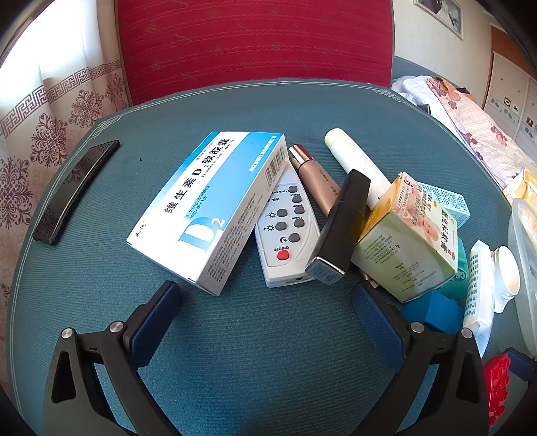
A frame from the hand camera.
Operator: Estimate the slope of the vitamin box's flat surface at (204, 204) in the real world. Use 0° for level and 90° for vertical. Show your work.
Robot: Normal (right, down, forward): (-0.15, -0.57, -0.81)
Up: (0.00, -0.62, -0.78)
Result: 9°
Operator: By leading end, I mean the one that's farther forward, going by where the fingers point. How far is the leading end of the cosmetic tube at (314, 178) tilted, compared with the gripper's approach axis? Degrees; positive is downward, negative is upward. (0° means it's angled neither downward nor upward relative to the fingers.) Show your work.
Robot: Ends: upper (290, 146); lower (336, 210)
Axis, lower to upper (right, down, forward): (-0.35, -0.77, 0.53)
Fingers: (-0.04, -0.24, 0.97)
Result: -41
